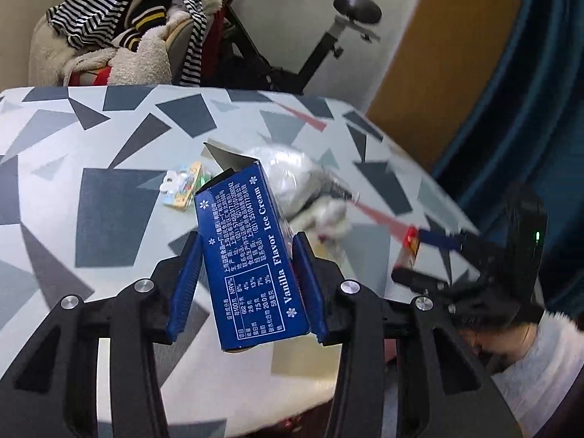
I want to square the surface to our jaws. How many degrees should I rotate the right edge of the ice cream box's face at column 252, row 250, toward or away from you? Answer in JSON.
{"turn": "away", "degrees": 28}

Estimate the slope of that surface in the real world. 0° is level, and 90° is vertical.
42°.

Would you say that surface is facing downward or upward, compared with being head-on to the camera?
Up.

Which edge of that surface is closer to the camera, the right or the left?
Right.

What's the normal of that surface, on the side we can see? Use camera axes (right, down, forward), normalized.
(-0.32, -0.39, -0.86)

